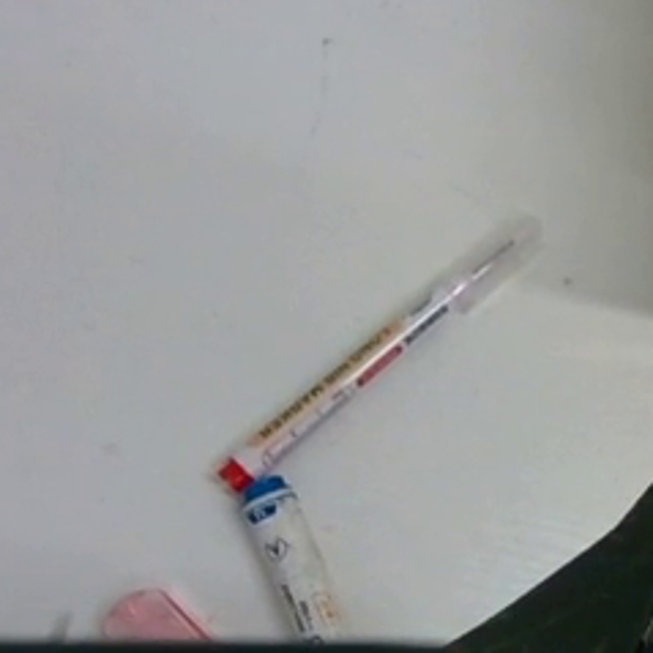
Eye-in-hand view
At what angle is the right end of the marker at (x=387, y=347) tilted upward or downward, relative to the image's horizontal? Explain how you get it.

Ends: right (x=539, y=226); left (x=222, y=479)
Result: Up by 39°

